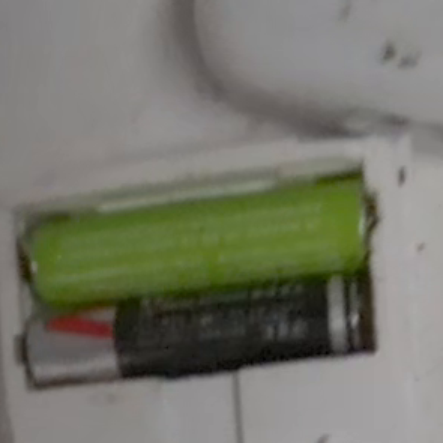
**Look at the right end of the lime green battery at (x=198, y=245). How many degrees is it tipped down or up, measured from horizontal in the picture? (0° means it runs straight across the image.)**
9 deg up

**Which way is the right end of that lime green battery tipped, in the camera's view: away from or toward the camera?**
Toward

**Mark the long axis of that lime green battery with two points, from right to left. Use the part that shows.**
(x=368, y=219) and (x=27, y=272)

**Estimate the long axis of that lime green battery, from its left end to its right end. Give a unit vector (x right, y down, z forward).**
x=0.96, y=-0.15, z=-0.22

